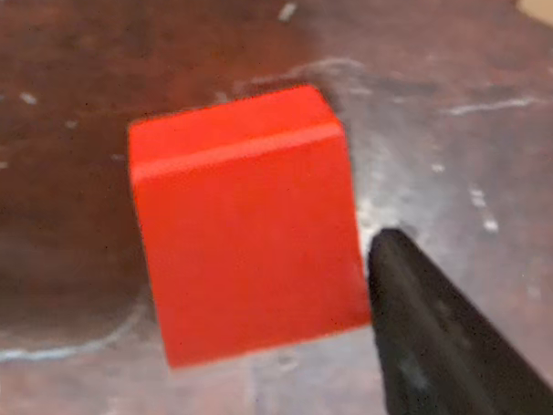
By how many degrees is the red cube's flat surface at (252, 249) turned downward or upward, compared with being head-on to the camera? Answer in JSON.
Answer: {"direction": "down", "degrees": 31}
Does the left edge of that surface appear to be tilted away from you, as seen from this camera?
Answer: No.
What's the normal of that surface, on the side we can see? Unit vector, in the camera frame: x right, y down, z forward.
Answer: [0.21, 0.45, -0.87]
